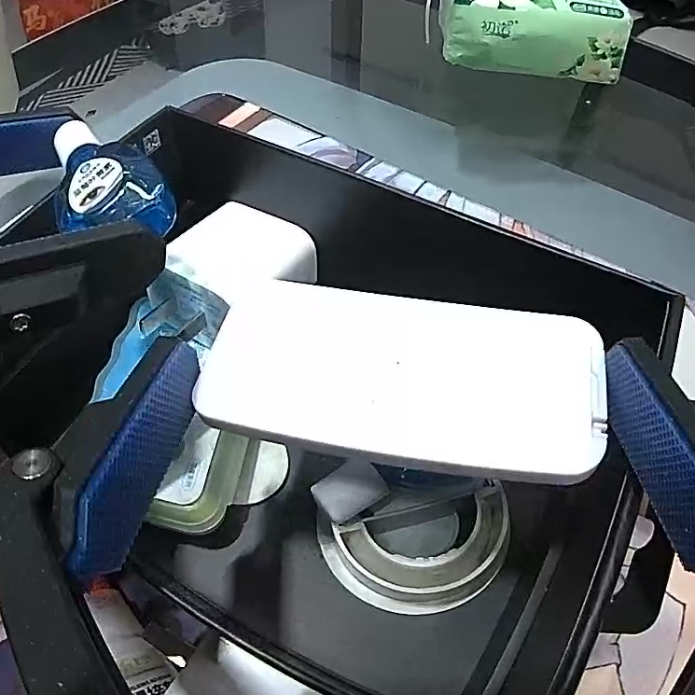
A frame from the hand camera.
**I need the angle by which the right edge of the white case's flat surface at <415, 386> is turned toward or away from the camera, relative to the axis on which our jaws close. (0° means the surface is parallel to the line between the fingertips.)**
2° toward

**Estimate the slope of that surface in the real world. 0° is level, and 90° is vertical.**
13°

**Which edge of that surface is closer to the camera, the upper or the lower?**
lower

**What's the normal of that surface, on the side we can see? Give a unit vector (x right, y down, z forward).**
x=-0.11, y=-0.40, z=-0.91

